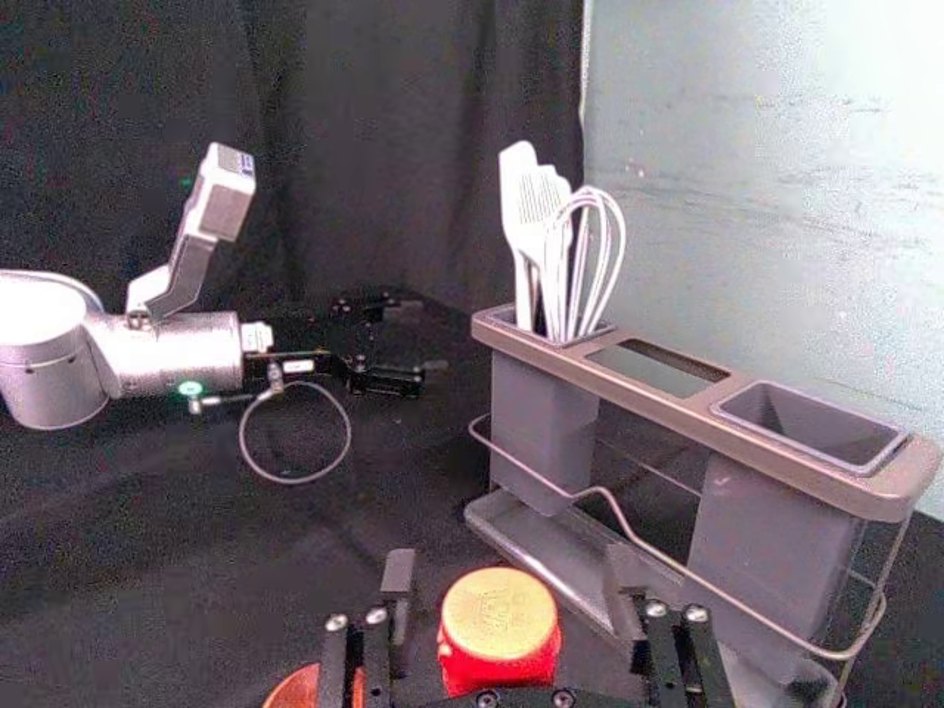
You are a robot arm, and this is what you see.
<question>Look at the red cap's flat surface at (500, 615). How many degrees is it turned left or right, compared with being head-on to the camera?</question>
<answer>Left by 1°.</answer>
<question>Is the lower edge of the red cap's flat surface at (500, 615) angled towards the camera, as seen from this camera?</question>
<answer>Yep.</answer>
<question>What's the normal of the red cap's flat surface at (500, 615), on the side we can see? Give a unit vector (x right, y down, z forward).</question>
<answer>x=-0.04, y=-0.90, z=-0.44</answer>
